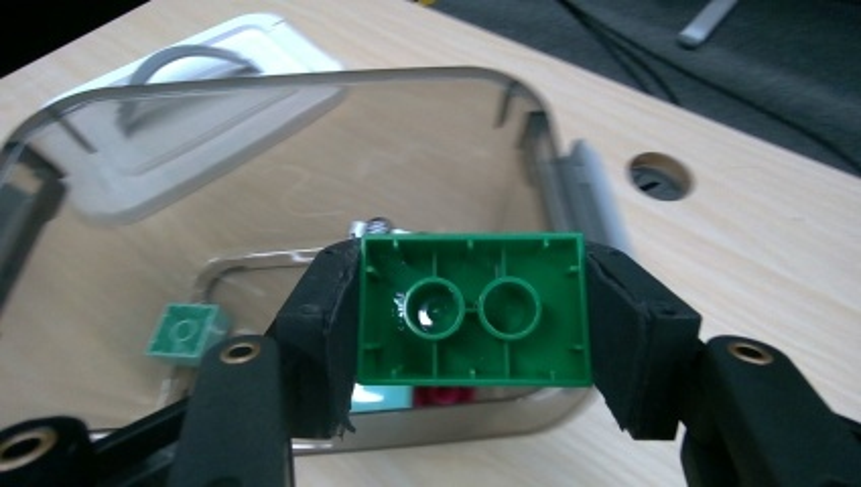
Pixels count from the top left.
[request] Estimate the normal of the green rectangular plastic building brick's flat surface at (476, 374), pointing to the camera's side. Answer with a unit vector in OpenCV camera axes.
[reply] (-0.09, -0.20, -0.98)
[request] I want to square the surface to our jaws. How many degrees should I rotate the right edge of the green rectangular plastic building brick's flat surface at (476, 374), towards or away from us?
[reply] turn it away from us by 5°
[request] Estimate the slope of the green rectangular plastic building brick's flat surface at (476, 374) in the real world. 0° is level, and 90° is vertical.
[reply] 21°
